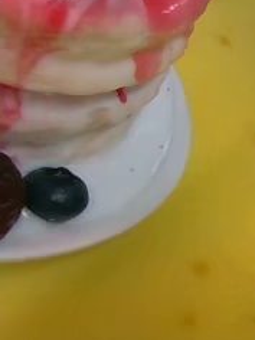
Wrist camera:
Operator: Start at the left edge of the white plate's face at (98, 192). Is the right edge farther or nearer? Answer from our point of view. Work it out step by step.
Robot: Normal (right, down, forward): x=0.37, y=-0.58, z=-0.73
Result: Farther.
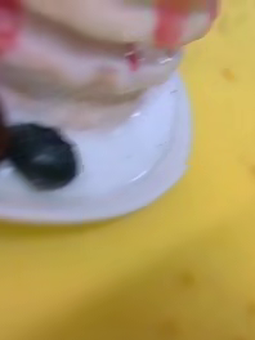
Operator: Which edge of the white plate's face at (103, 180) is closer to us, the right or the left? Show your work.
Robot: Normal (right, down, forward): x=0.49, y=-0.60, z=-0.63
Result: Left.
